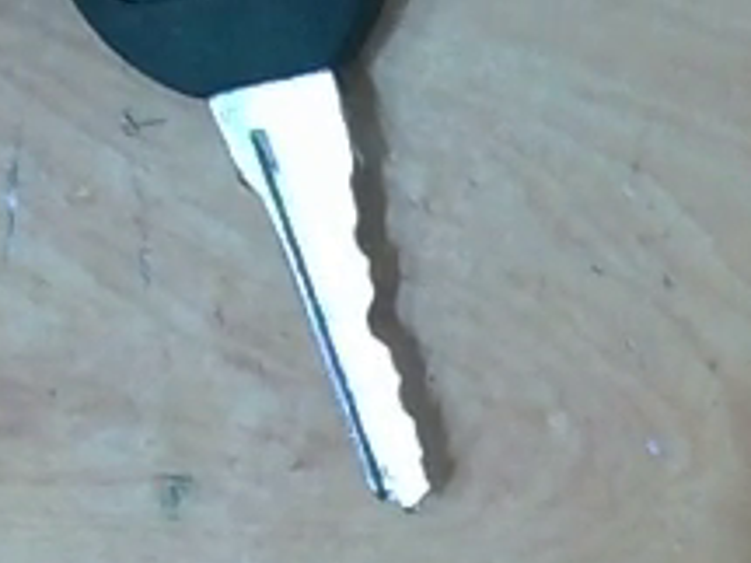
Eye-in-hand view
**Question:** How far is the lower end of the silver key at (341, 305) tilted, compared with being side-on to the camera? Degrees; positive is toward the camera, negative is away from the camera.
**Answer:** -8

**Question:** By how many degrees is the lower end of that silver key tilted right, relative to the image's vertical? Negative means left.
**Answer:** 18

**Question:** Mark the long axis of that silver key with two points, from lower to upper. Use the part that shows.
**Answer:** (407, 509) and (269, 79)

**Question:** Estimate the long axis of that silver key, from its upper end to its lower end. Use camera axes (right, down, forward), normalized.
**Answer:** [0.26, 0.96, 0.13]

